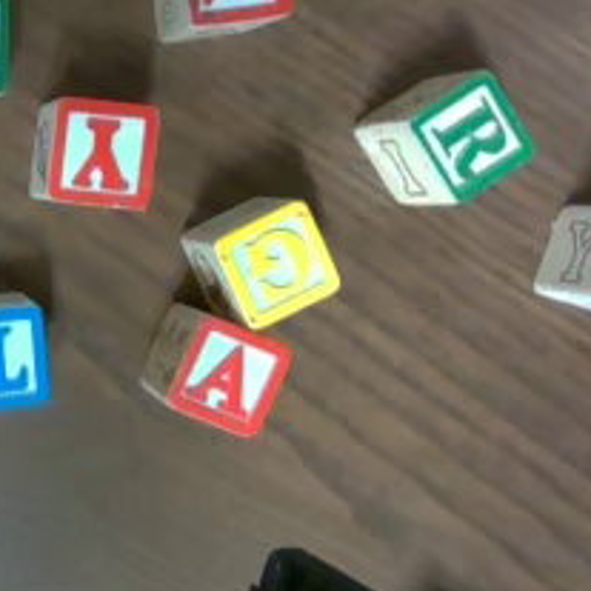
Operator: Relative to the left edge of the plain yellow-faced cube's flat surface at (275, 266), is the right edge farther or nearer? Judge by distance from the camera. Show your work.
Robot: Normal (right, down, forward): x=0.42, y=0.13, z=-0.90
Result: farther
